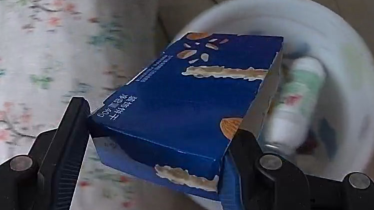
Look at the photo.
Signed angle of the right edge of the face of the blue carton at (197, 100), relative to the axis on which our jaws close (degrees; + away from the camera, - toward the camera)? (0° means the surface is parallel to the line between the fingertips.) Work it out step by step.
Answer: Normal (right, down, forward): [-0.05, -0.81, -0.59]
Line between the fingertips: [0.99, -0.01, 0.14]
Result: -7
